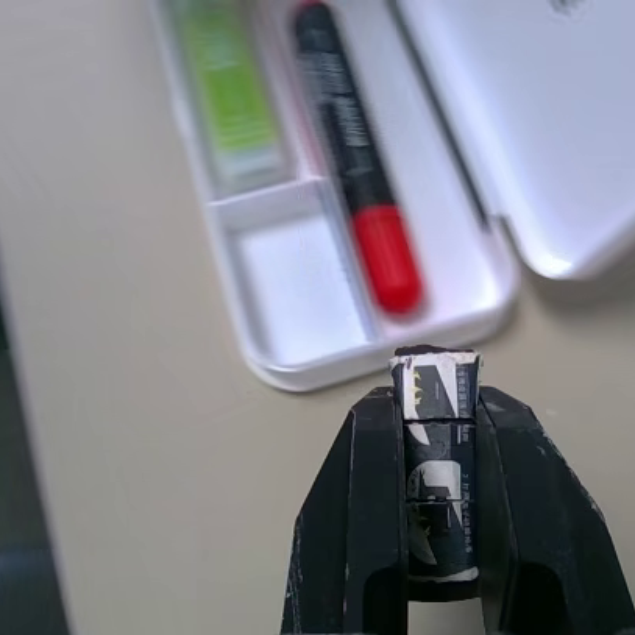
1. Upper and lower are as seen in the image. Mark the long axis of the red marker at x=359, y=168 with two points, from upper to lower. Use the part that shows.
x=303, y=1 and x=407, y=313
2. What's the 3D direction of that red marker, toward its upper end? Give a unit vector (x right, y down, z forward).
[-0.26, -0.90, 0.36]
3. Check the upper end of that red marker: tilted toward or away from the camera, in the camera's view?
away
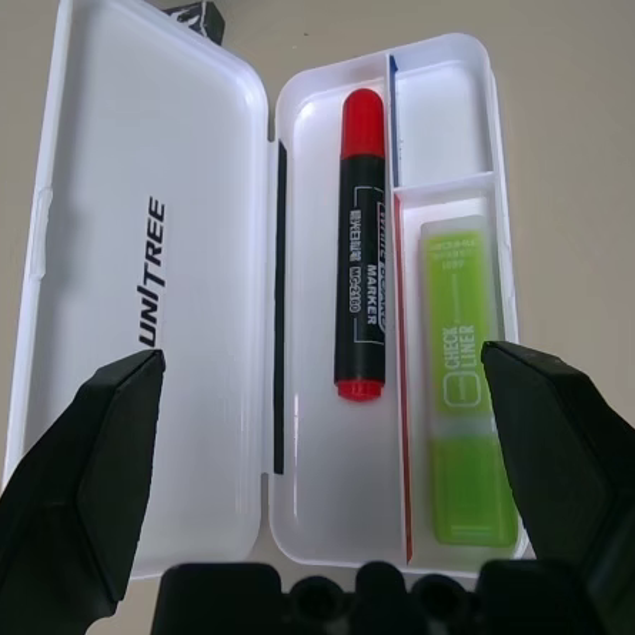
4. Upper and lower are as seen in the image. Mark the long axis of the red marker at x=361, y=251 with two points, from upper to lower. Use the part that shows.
x=362, y=89 and x=360, y=401
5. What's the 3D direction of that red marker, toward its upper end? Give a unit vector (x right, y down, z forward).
[0.02, -0.96, 0.29]
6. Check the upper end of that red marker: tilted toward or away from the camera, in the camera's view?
away
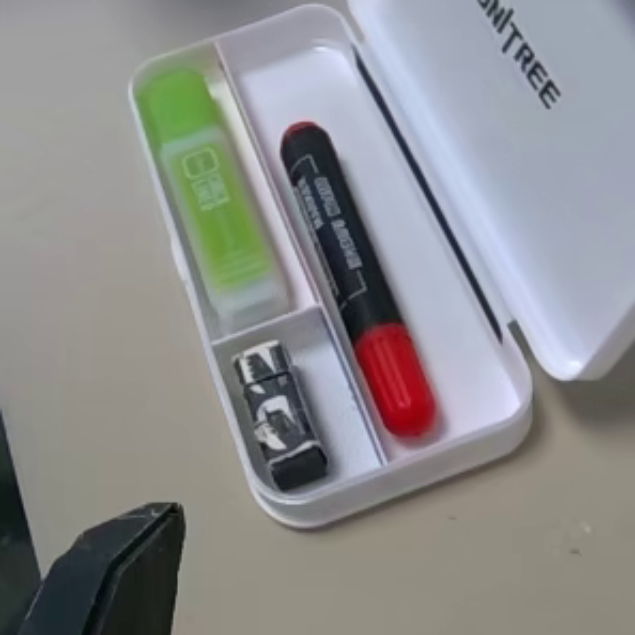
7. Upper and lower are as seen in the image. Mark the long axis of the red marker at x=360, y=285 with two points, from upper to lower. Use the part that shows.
x=300, y=123 and x=416, y=436
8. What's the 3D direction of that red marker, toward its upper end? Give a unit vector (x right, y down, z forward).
[-0.26, -0.78, 0.56]
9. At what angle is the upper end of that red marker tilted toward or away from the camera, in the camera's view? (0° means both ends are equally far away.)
away by 37 deg
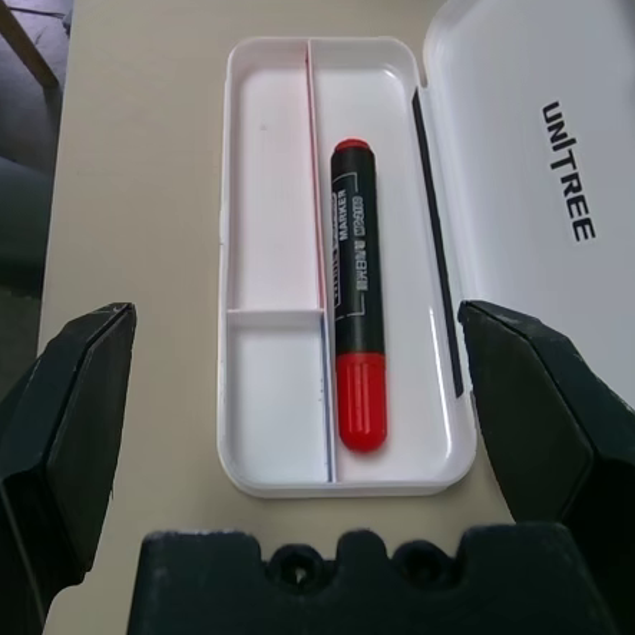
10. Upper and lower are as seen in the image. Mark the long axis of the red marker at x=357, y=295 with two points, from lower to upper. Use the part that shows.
x=364, y=452 and x=350, y=139
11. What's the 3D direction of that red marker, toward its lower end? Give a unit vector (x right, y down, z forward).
[0.01, 0.95, -0.31]
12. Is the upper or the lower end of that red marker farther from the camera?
upper
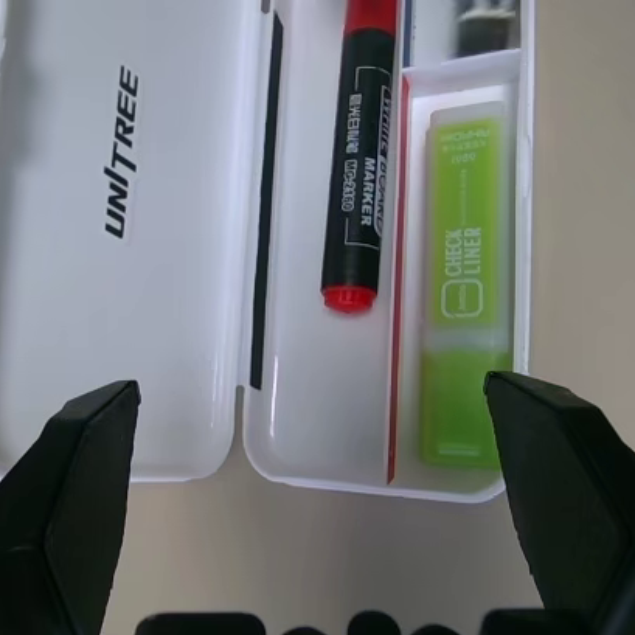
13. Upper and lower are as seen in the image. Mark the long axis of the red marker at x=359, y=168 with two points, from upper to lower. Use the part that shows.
x=374, y=0 and x=345, y=312
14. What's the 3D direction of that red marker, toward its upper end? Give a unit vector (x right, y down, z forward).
[0.10, -0.98, 0.20]
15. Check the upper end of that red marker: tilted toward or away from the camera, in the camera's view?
away
